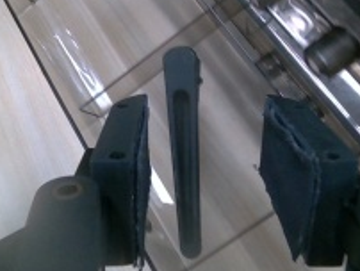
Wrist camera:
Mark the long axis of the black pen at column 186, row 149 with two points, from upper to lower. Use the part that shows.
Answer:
column 179, row 46 and column 194, row 257
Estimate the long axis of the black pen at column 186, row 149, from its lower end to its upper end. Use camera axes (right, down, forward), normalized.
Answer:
(-0.07, -1.00, -0.07)
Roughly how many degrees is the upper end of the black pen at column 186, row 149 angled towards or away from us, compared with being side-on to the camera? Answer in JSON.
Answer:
{"direction": "towards", "degrees": 7}
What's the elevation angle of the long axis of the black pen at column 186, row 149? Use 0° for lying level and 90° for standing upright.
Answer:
15°.
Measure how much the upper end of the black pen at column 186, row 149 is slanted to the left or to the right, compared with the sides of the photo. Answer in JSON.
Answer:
{"direction": "left", "degrees": 4}
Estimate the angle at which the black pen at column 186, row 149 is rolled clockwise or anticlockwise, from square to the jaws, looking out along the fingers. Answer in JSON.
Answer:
{"direction": "anticlockwise", "degrees": 4}
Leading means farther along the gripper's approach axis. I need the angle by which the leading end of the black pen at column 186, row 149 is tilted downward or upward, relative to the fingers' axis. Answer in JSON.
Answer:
{"direction": "up", "degrees": 71}
